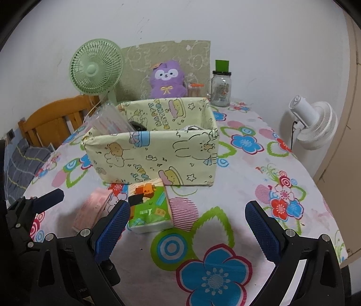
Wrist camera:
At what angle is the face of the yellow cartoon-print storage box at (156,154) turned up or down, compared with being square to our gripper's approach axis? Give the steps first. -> Normal (right, down, forward): [-0.04, 0.60, -0.80]
Fingers: [0.04, -0.20, 0.98]
Result: 26 degrees down
